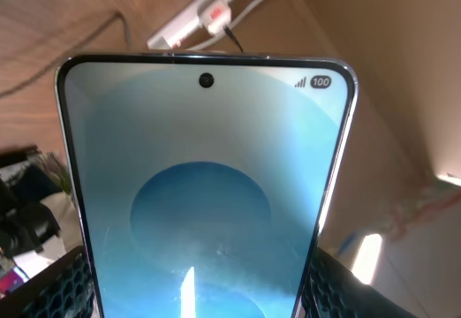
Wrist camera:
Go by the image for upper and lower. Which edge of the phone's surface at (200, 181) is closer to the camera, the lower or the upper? the upper edge
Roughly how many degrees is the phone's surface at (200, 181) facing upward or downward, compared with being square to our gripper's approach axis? 2 degrees upward
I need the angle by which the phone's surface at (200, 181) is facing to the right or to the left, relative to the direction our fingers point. 1 degree to the right
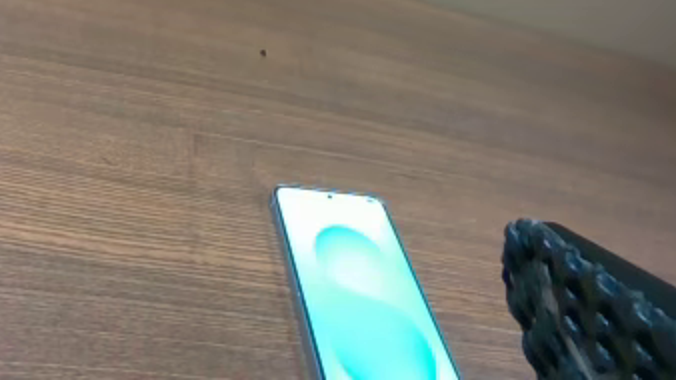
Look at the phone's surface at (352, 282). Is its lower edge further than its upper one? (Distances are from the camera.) no
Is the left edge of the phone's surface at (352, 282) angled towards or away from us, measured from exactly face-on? towards us
